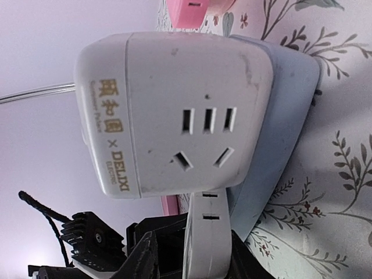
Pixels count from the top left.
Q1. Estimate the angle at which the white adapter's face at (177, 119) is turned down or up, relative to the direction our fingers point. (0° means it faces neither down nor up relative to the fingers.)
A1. 8 deg down

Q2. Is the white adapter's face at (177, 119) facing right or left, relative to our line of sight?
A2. right

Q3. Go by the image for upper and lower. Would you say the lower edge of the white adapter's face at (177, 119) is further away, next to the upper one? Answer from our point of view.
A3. yes

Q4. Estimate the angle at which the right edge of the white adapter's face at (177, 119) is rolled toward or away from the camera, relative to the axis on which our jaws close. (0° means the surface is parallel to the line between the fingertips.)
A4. 11 deg away

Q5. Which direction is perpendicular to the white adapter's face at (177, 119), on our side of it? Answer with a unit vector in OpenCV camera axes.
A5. (0.19, 0.54, -0.82)

